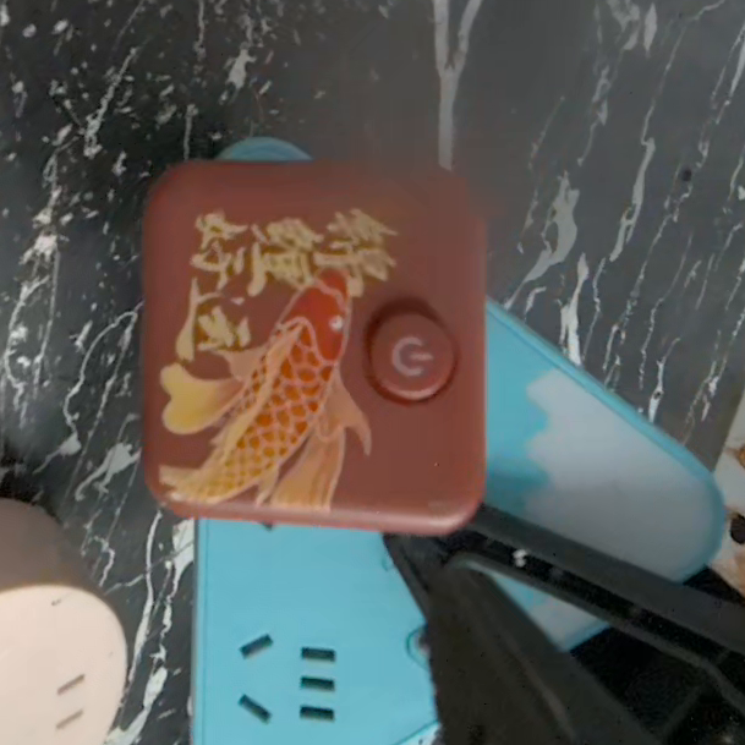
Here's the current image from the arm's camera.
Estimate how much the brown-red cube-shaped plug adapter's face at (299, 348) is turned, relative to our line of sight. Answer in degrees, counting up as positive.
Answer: -7
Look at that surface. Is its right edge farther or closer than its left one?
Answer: Farther.
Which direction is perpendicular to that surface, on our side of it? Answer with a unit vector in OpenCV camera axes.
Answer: (0.25, 0.14, -0.96)
